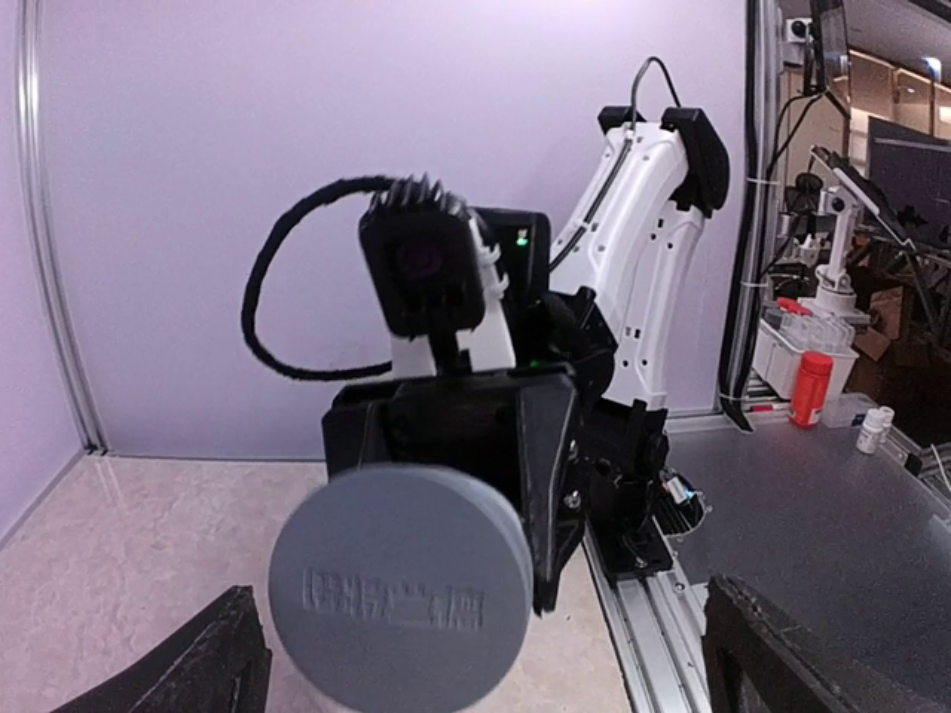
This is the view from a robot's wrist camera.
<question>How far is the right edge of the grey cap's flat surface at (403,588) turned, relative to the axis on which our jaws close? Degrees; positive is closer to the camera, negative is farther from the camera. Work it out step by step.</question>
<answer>Normal (right, down, forward): x=-0.10, y=-0.23, z=-0.97
Line between the fingertips: x=1.00, y=-0.02, z=-0.01
Result: 5</answer>
